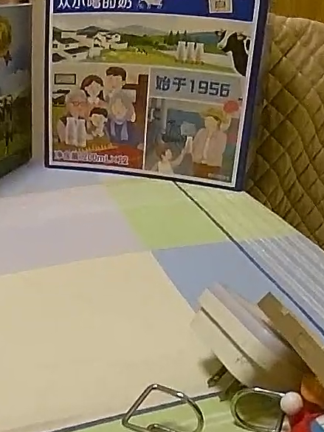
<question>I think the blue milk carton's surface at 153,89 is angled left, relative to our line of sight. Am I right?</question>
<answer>Yes.</answer>
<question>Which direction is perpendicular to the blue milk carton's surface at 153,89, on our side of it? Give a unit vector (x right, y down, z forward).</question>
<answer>[-0.28, 0.34, -0.90]</answer>
